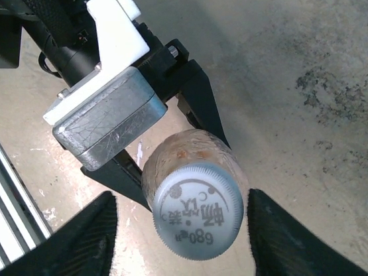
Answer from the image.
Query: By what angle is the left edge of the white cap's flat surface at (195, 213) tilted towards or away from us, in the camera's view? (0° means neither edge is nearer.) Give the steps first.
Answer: Normal (right, down, forward): x=-0.09, y=0.08, z=-0.99
Result: Away from us by 3°.
